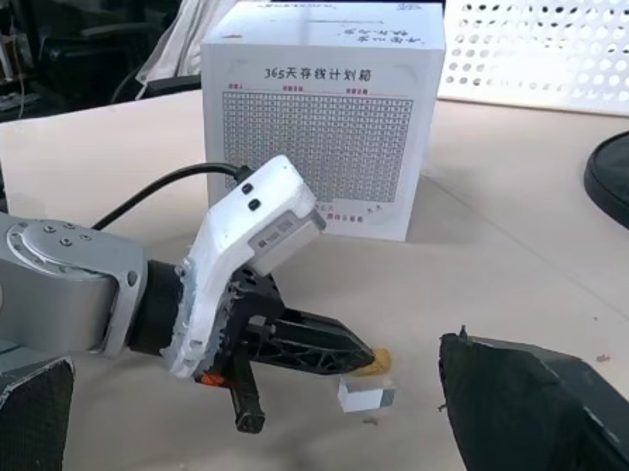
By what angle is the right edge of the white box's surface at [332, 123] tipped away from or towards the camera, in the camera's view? 9 degrees towards the camera.
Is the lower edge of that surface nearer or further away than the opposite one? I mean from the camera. Further away.
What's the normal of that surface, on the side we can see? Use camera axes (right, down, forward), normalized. (-0.19, 0.42, -0.89)
